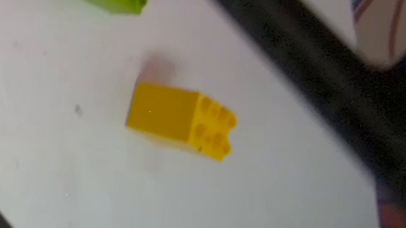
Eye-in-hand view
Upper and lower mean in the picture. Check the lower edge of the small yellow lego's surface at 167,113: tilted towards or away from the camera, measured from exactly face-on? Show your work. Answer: Normal (right, down, forward): [-0.49, -0.32, -0.81]
Result: Towards
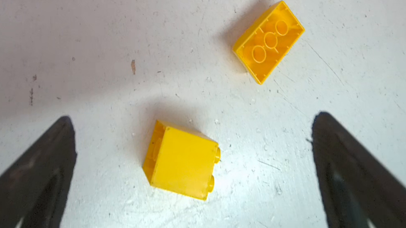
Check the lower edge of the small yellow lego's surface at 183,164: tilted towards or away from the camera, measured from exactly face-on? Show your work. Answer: Normal (right, down, forward): [0.35, 0.14, -0.93]
Result: Away
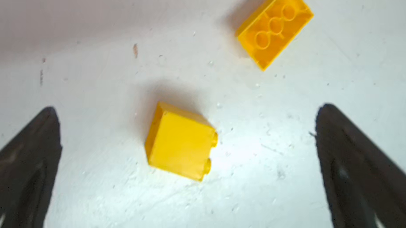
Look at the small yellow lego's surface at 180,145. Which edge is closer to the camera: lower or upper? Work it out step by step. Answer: Normal (right, down, forward): [0.26, 0.23, -0.94]
Result: Upper
